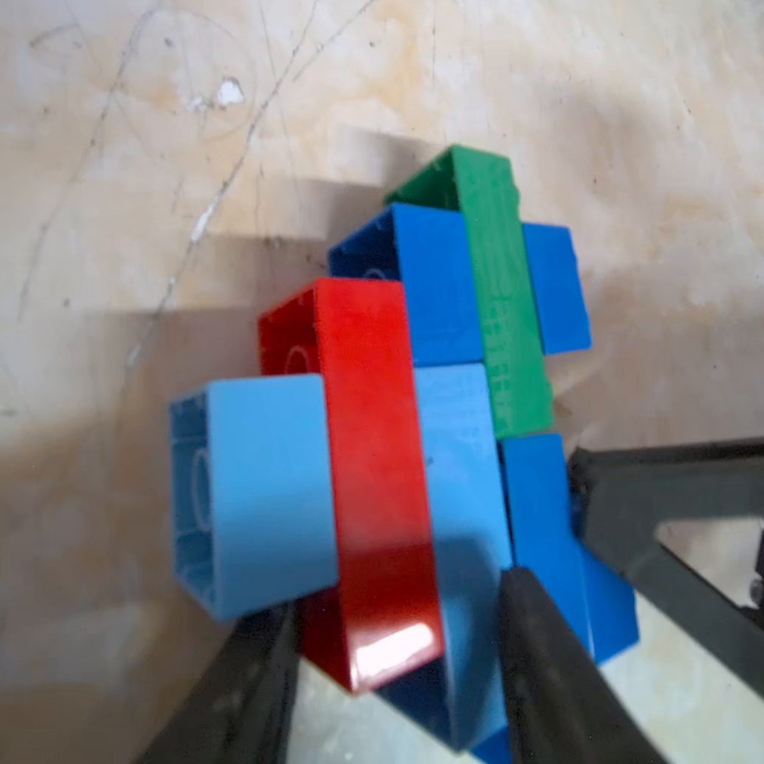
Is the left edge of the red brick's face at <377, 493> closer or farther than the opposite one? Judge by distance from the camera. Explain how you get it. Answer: Normal (right, down, forward): x=0.49, y=-0.10, z=-0.87
Result: closer
